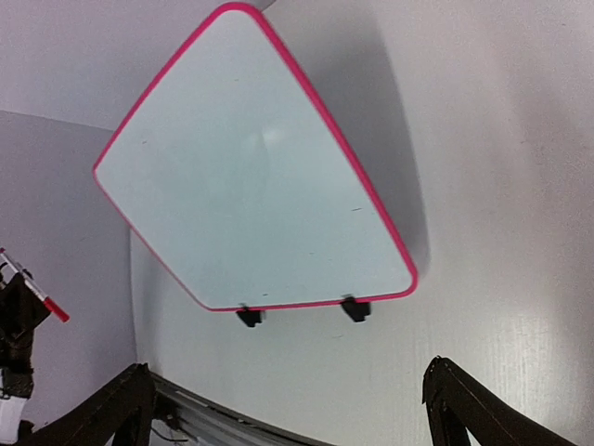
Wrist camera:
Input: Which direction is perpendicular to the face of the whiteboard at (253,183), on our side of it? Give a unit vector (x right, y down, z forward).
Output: x=-0.40, y=0.61, z=-0.68
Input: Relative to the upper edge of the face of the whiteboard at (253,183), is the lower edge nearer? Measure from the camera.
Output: No.
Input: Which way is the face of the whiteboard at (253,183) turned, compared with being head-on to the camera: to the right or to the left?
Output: Left.
